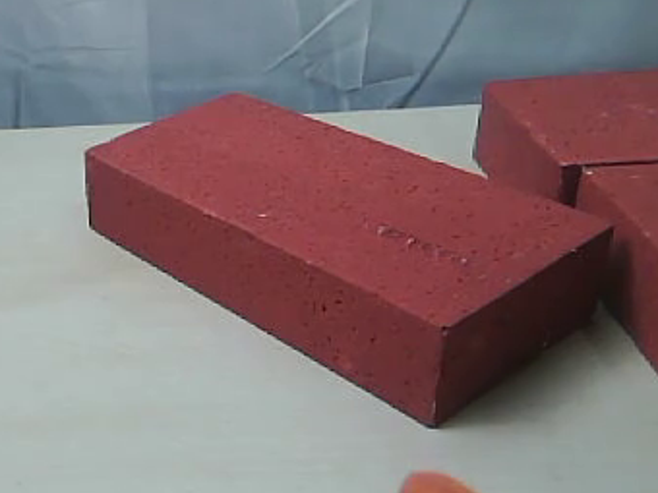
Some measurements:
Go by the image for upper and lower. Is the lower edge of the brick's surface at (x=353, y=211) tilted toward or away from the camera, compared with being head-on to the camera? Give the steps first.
Normal (right, down, forward): (0.04, -0.86, -0.50)
Result: toward
